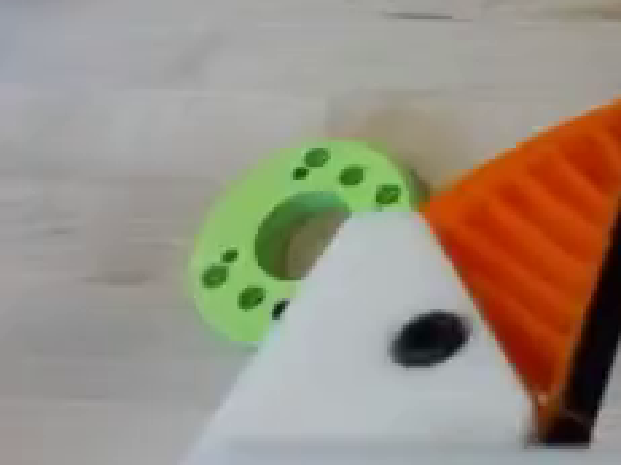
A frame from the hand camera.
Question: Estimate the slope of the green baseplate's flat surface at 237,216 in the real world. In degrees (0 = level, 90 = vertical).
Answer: 0°

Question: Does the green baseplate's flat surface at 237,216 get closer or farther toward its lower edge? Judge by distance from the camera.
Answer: Closer

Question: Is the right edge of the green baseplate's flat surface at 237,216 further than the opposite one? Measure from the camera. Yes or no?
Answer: No

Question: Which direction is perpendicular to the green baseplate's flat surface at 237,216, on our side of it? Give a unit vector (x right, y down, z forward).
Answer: [-0.45, -0.38, -0.81]

